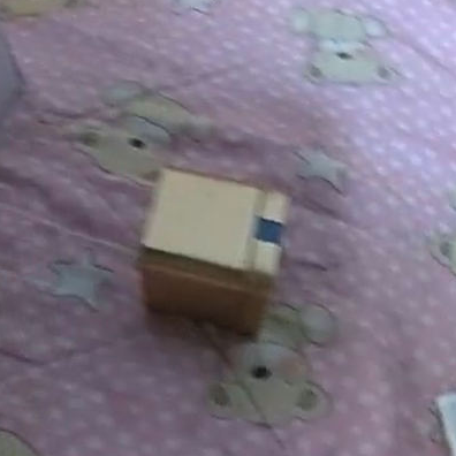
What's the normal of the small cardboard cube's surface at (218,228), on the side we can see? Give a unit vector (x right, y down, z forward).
x=0.06, y=-0.51, z=-0.86
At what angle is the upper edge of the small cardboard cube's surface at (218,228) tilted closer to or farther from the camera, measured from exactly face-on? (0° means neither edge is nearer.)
farther from the camera by 31 degrees
